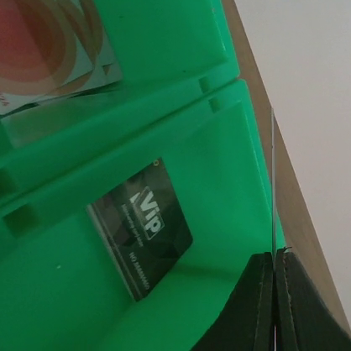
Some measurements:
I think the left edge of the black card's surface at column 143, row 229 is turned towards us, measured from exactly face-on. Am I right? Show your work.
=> Normal (right, down, forward): [0.73, 0.01, -0.68]
Result: yes
